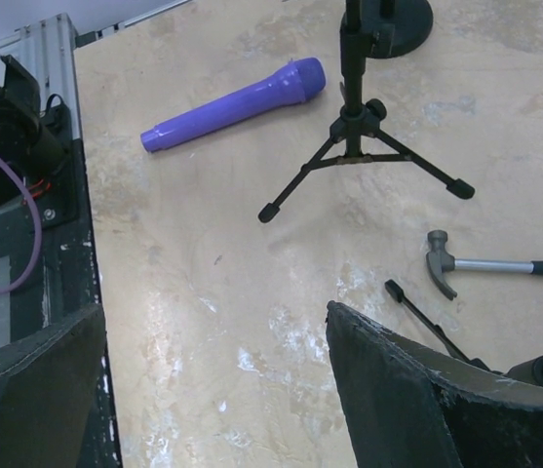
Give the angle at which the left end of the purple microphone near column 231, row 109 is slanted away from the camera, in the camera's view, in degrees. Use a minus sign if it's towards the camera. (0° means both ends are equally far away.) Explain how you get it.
Ends: left column 143, row 146; right column 323, row 71
Axis, right to left (right, down, forward): (-0.94, 0.33, 0.08)
Result: 4
